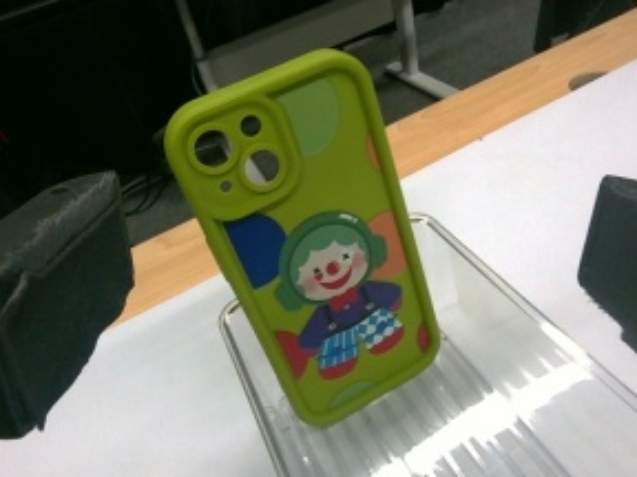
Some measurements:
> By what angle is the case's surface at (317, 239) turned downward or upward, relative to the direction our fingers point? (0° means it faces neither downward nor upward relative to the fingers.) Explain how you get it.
Normal (right, down, forward): (0.34, 0.36, -0.87)
Fingers: (0.00, -0.35, 0.94)
Result: Down by 2°
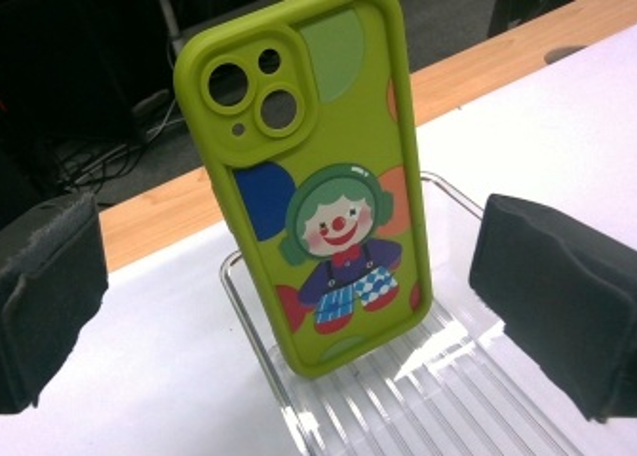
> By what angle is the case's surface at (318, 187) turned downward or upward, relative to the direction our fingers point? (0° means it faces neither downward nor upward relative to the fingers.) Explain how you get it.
Normal (right, down, forward): (0.42, 0.42, -0.80)
Fingers: (-0.14, -0.30, 0.94)
Result: Down by 9°
